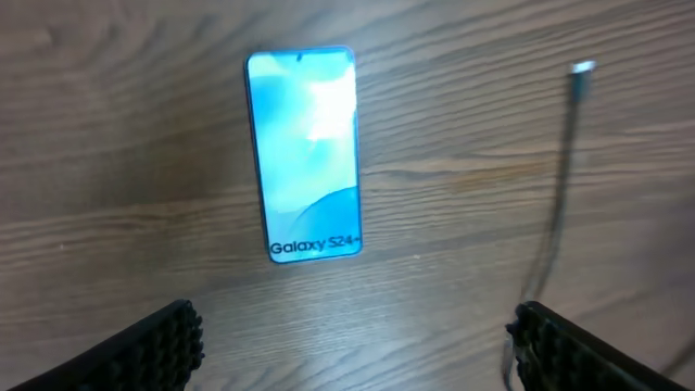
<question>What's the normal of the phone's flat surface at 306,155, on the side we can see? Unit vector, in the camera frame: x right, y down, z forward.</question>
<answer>x=0.15, y=0.24, z=-0.96</answer>
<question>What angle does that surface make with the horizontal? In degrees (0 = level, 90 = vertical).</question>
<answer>1 deg</answer>
